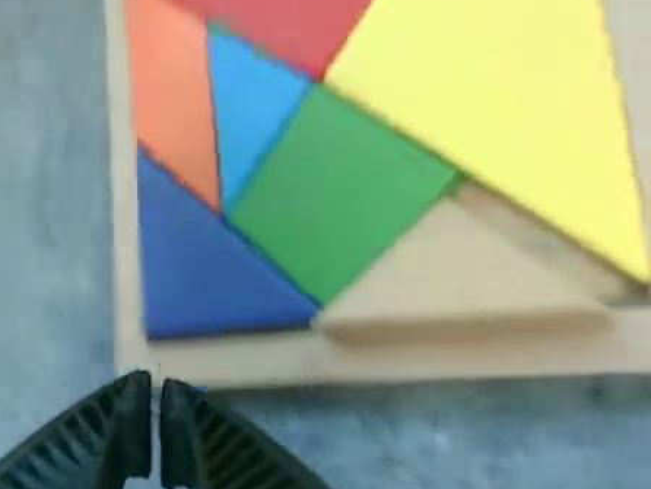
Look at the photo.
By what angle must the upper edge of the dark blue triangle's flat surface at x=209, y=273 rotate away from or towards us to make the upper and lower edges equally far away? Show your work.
Normal (right, down, forward): [-0.45, -0.12, -0.88]
Result: Turn it towards us by 6°.
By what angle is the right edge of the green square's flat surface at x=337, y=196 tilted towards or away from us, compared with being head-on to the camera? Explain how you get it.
Normal (right, down, forward): [-0.43, -0.13, -0.89]
Result: Towards us by 25°.
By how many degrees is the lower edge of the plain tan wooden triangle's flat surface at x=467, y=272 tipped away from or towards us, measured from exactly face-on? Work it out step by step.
Normal (right, down, forward): [-0.42, -0.11, -0.90]
Result: Towards us by 4°.
